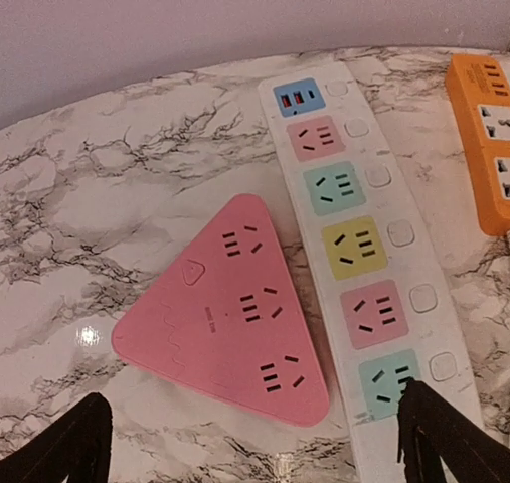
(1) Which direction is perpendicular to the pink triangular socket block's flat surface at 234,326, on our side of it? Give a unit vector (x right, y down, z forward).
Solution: [-0.01, -0.39, -0.92]
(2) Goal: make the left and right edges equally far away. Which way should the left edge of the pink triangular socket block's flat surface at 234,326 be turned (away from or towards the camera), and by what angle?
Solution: Turn it 4° towards the camera
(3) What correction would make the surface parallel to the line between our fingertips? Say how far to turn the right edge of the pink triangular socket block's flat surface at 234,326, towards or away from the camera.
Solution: Turn it 1° away from the camera
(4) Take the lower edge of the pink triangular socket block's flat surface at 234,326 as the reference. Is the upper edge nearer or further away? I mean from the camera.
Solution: Further away
